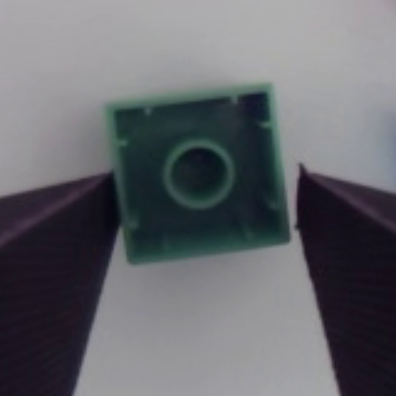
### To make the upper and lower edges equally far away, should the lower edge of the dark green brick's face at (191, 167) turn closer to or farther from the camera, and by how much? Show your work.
Normal (right, down, forward): x=0.12, y=0.21, z=-0.97
Result: turn it closer to the camera by 9°

